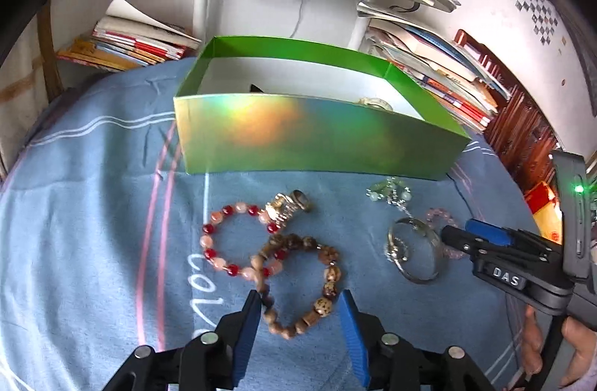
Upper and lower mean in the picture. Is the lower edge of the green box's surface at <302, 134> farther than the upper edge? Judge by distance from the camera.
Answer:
yes
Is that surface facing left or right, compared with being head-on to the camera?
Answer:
right
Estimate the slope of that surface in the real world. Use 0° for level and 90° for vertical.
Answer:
88°
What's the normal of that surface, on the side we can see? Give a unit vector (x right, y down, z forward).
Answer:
x=0.17, y=0.80, z=-0.58
